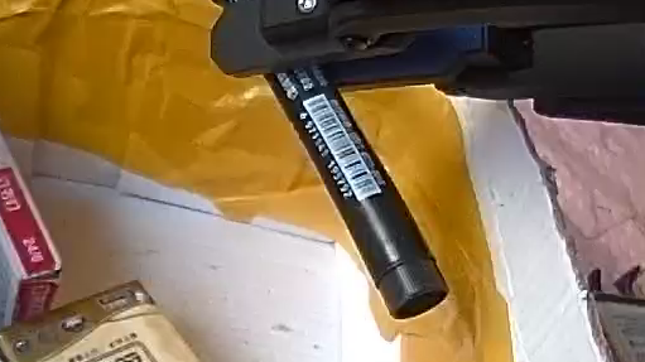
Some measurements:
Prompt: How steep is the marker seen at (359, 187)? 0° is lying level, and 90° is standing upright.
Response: 9 deg

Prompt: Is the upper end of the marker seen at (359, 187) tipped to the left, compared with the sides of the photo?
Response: Yes

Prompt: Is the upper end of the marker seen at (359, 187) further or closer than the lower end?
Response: Further

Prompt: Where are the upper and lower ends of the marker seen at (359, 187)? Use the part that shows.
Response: (288, 63) and (423, 314)

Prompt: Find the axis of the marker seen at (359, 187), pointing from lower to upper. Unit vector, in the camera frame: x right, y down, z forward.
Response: (-0.40, -0.79, 0.47)

